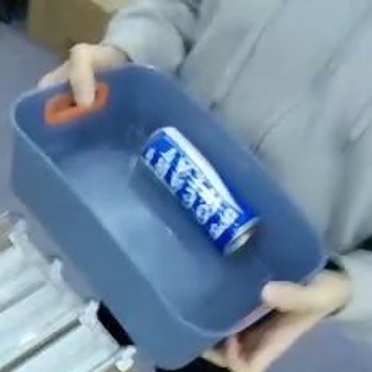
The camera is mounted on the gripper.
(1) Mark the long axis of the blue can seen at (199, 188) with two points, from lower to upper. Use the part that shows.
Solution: (245, 243) and (151, 135)
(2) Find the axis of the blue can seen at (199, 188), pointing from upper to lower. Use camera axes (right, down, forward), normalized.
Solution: (0.64, 0.72, -0.27)
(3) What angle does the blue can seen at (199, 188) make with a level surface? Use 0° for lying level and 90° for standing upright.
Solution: 2 degrees
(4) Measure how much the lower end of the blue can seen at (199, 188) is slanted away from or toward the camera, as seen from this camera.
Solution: Toward by 15 degrees
